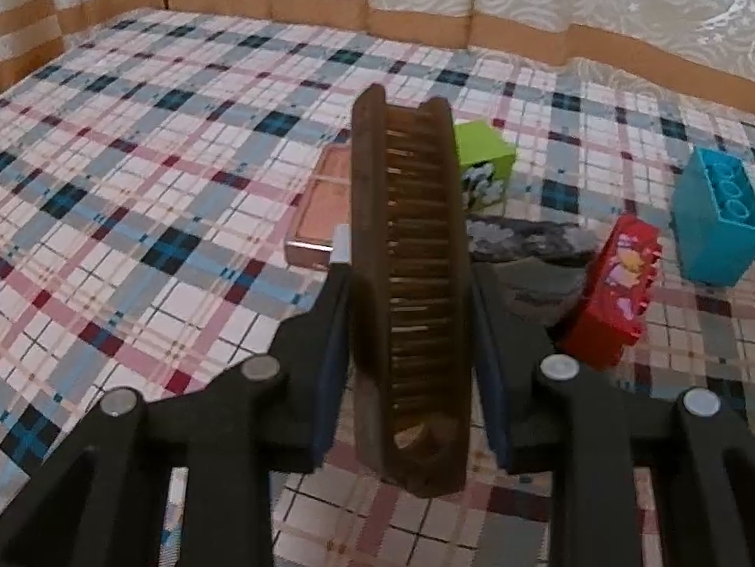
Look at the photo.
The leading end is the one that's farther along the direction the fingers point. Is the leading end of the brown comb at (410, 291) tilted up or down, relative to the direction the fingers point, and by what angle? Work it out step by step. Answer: Ends: upper (400, 84); lower (421, 497)
Axis, lower to upper (right, down, forward): [-0.04, -1.00, 0.02]
Fingers: [0.05, -0.51, 0.86]
Result: Up by 58 degrees.
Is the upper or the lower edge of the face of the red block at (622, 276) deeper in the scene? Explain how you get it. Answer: Normal (right, down, forward): [0.07, -0.61, -0.79]
Result: The upper edge.
